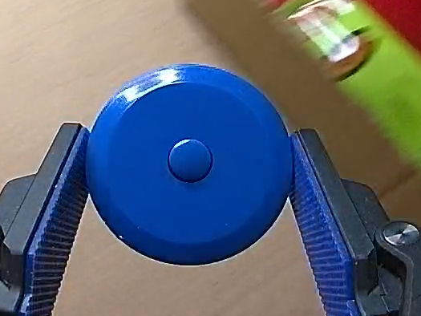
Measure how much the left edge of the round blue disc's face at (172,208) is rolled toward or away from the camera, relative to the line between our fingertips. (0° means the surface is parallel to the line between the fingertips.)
4° toward the camera.
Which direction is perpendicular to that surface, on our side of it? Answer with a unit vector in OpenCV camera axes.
x=0.12, y=-0.11, z=-0.99
